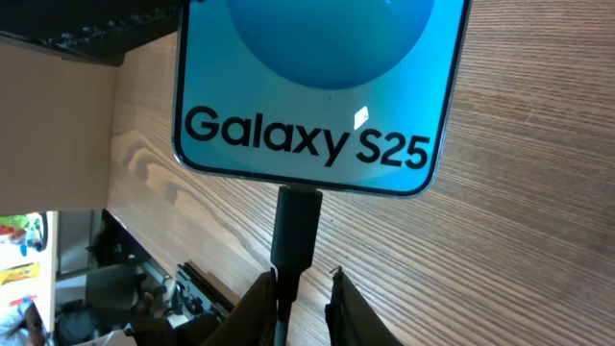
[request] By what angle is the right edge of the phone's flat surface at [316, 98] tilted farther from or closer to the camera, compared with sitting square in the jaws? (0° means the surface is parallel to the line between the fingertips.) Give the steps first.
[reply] Normal (right, down, forward): [0.01, 0.18, -0.98]
Line between the fingertips: [1.00, 0.01, 0.00]
Result: farther from the camera by 1°
